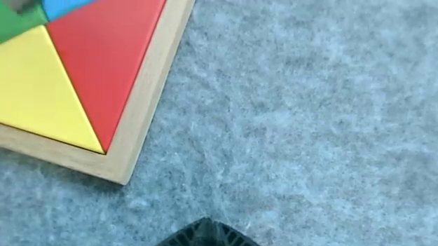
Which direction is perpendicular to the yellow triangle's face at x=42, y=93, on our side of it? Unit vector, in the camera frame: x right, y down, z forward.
[-0.04, -0.31, -0.95]

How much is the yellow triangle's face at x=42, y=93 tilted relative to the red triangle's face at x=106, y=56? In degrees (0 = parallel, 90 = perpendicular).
1°.

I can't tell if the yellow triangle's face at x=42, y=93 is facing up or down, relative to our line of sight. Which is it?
Up.

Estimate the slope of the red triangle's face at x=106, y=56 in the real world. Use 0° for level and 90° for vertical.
1°.

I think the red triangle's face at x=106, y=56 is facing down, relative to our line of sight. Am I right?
No.

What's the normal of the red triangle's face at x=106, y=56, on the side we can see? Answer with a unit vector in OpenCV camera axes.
[-0.03, -0.31, -0.95]

